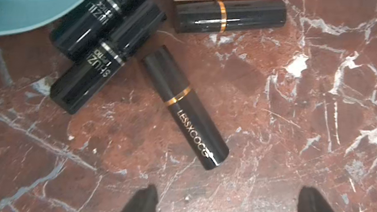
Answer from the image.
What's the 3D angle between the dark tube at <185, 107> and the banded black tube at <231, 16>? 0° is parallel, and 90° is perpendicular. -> 64 deg
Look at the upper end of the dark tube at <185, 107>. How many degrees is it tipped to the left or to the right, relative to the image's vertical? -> left by 31 deg
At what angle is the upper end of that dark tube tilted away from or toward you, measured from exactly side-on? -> toward by 12 deg
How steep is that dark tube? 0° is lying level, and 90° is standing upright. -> 1 deg
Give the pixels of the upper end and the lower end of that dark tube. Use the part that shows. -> <151, 51> and <220, 164>
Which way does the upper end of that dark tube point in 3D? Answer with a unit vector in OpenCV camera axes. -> x=-0.54, y=-0.82, z=-0.21
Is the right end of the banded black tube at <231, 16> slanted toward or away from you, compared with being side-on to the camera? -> away
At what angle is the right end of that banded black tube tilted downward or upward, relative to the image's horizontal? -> up by 4 deg
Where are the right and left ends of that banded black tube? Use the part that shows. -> <287, 11> and <175, 20>
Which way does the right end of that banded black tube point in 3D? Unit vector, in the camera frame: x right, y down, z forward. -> x=0.98, y=-0.14, z=0.15
